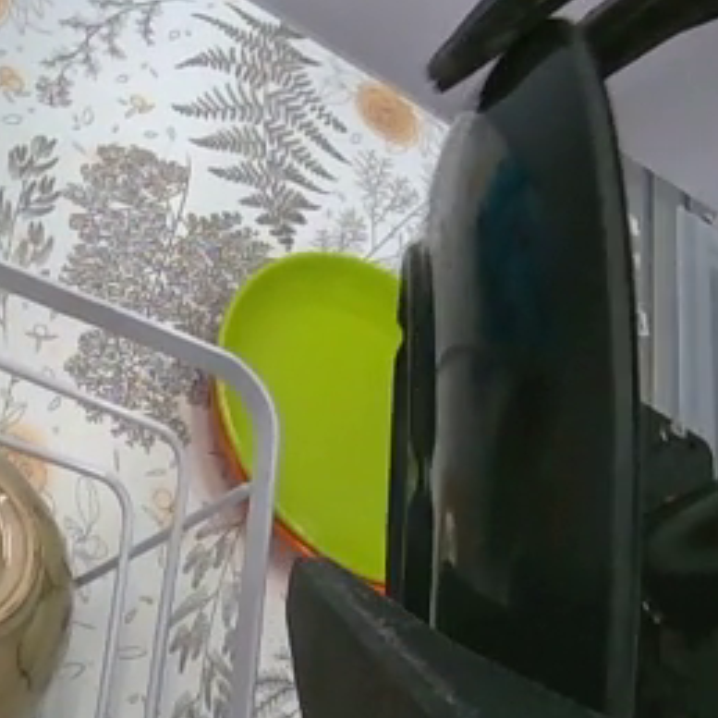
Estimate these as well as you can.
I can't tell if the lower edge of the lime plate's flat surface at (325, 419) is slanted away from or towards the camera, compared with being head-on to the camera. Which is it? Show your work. Normal (right, down, forward): x=0.60, y=-0.49, z=-0.63
Result: Towards.
